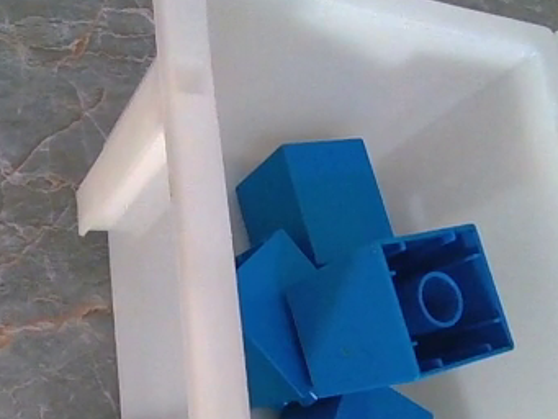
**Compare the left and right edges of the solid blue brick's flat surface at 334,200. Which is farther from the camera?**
Right.

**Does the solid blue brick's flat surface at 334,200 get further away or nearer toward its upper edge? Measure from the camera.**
Further away.

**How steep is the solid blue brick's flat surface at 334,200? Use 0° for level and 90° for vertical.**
4 degrees.

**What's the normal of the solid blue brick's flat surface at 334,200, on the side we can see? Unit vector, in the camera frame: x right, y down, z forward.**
[0.49, -0.43, -0.76]

